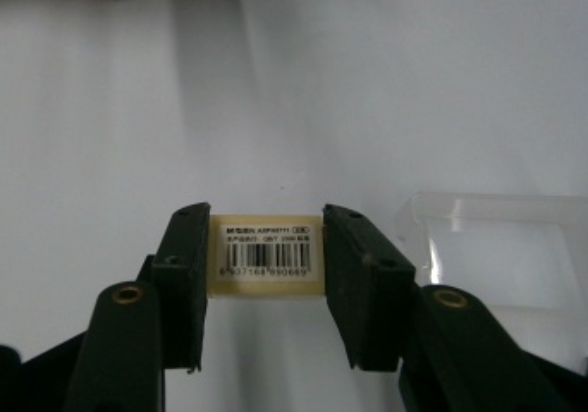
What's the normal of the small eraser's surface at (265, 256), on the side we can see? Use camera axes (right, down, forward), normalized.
[0.13, -0.29, -0.95]
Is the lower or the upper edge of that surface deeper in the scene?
The upper edge.
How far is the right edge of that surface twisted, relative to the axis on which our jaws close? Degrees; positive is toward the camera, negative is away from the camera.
3
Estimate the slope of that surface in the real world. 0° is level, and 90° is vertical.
8°.
